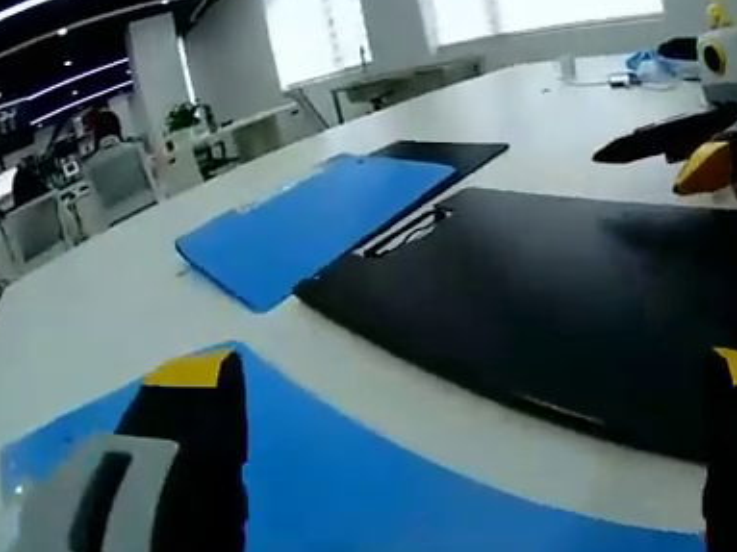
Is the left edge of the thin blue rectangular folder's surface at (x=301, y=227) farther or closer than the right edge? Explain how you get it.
Normal (right, down, forward): x=-0.23, y=-0.79, z=-0.57
Result: farther
